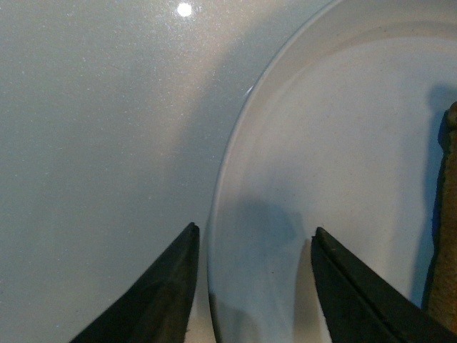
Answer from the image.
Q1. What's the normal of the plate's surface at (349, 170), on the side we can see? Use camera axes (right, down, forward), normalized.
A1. (0.18, -0.06, -0.98)

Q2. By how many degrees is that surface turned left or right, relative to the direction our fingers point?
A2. Right by 11°.

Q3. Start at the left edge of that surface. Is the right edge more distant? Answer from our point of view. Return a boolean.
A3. True

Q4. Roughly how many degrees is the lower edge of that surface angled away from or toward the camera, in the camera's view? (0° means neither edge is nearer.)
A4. Toward the camera by 4°.

